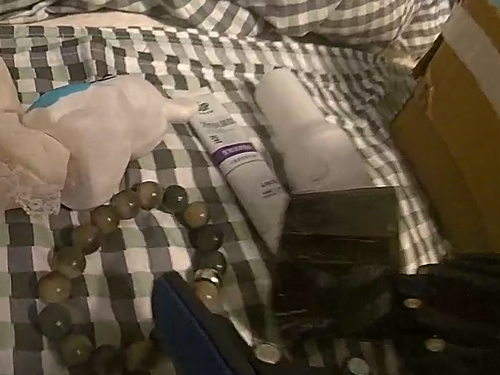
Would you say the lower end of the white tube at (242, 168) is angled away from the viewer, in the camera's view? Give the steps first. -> Ends: lower (284, 246); upper (194, 94)
Axis, upper to lower (right, down, forward): x=0.47, y=0.76, z=-0.45
Result: Nope
